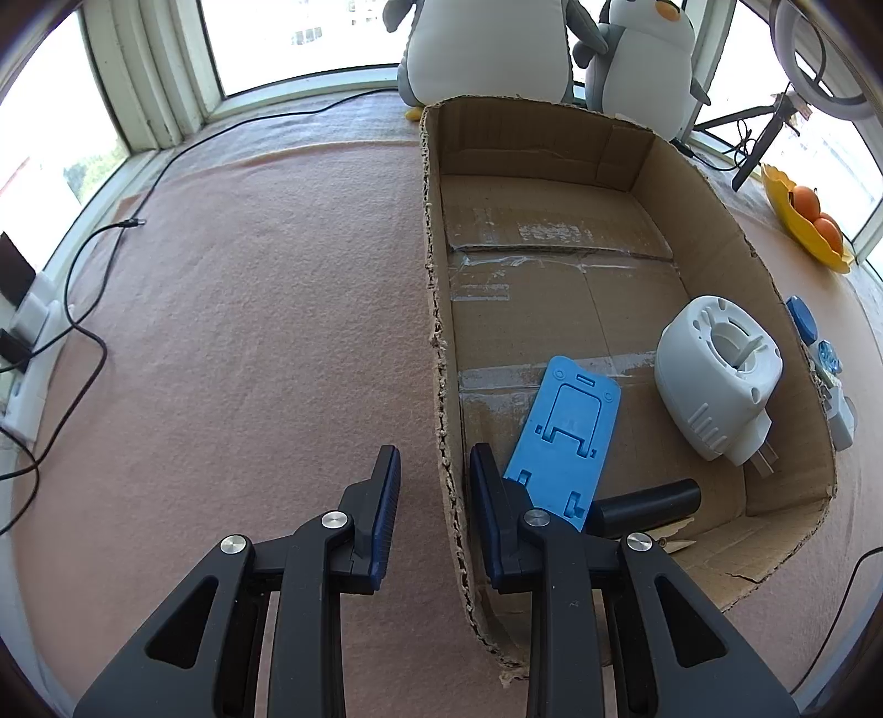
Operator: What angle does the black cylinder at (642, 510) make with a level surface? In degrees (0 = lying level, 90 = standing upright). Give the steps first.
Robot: Ends: right (701, 494); left (583, 522)
Axis, left to right (right, down, forward): (1.00, -0.02, 0.03)
Up: (0.01, -0.45, -0.89)
Result: 1°.
